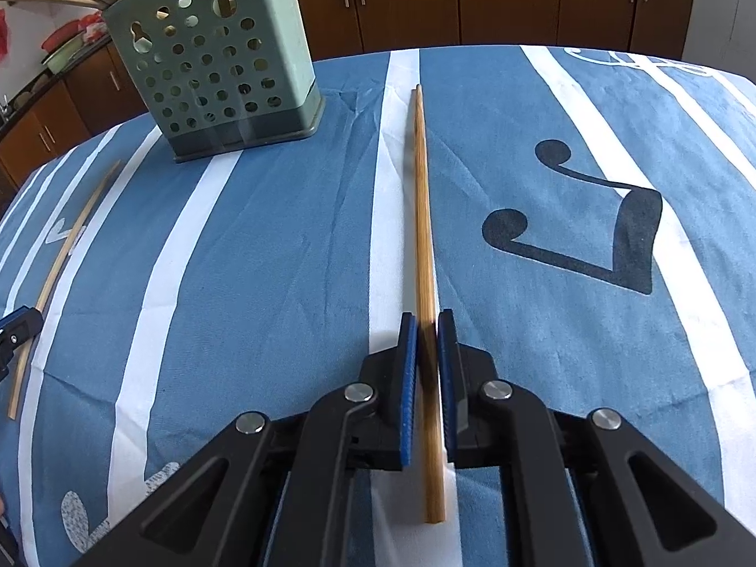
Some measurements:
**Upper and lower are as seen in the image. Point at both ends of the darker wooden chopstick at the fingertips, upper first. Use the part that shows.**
(417, 84) and (436, 523)

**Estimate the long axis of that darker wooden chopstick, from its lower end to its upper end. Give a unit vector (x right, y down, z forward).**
(0.04, -0.85, 0.53)

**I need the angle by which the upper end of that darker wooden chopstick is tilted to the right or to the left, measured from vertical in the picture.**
left by 2 degrees

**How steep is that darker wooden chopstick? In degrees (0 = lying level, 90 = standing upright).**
0 degrees

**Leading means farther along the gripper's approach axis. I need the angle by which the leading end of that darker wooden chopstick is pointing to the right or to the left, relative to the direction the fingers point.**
left by 3 degrees

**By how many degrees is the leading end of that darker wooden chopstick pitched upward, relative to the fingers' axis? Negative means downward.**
35

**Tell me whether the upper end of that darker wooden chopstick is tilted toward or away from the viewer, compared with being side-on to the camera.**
away

